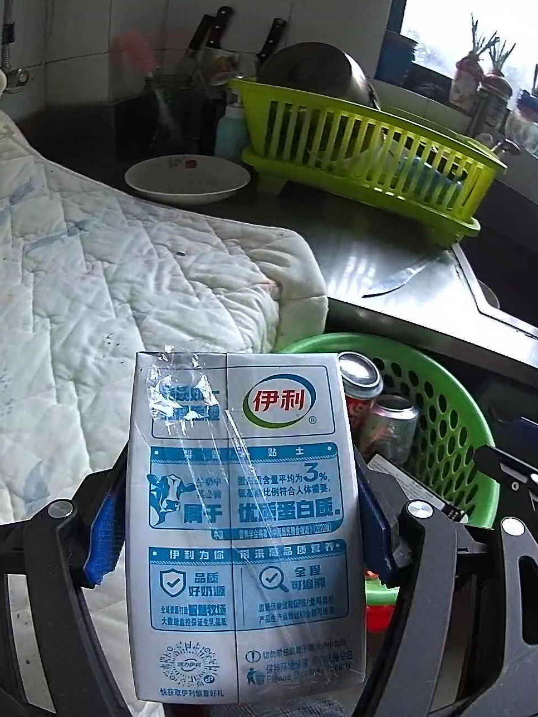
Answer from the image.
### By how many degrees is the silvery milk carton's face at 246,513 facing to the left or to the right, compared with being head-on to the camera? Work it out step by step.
Normal (right, down, forward): x=0.14, y=-0.46, z=-0.88
Result: Right by 5 deg.

